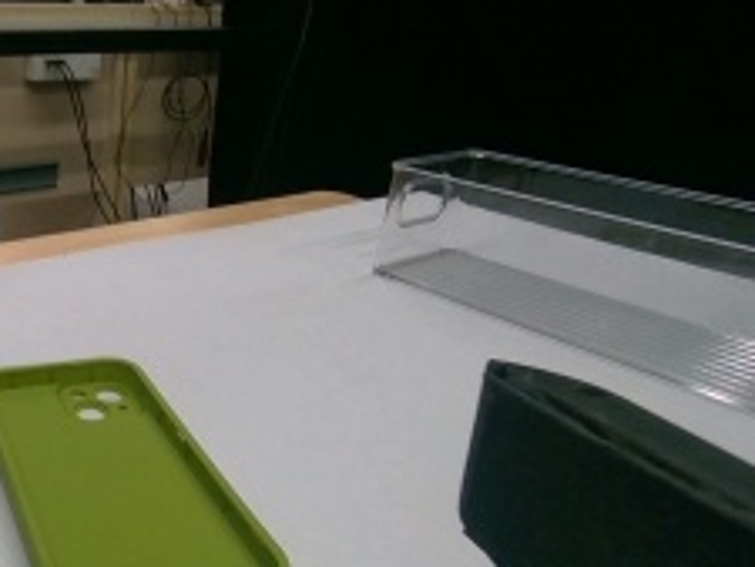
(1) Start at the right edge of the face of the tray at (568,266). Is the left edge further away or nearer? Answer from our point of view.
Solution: Further away
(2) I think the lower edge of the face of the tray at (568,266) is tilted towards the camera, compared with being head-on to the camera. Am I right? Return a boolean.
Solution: False
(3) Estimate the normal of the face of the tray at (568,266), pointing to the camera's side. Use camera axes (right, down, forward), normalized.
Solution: (-0.54, 0.19, -0.82)
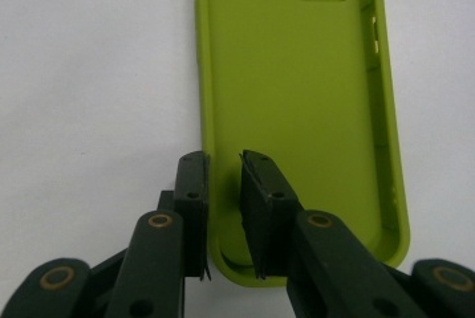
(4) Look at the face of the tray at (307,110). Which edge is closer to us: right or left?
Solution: The left edge
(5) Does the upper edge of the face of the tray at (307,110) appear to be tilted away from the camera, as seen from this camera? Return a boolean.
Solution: True
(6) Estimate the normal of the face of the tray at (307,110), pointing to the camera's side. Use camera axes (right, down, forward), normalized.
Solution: (0.21, -0.09, -0.97)
